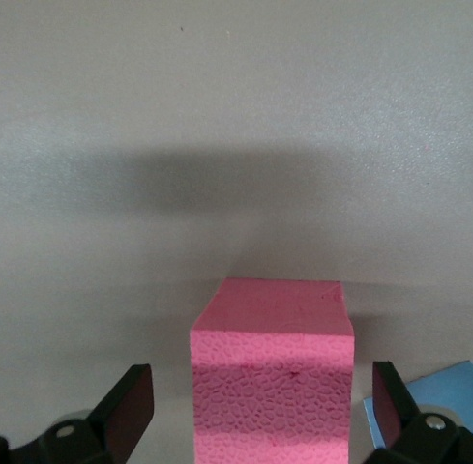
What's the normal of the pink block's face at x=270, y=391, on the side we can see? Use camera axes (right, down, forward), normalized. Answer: x=-0.17, y=0.16, z=-0.97
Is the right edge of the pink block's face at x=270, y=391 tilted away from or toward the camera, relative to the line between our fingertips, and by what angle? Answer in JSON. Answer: {"direction": "toward", "degrees": 2}
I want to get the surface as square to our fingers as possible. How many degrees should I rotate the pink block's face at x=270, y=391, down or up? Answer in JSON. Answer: {"turn": "up", "degrees": 3}
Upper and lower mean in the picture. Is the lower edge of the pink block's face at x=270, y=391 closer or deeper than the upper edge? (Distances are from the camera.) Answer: deeper
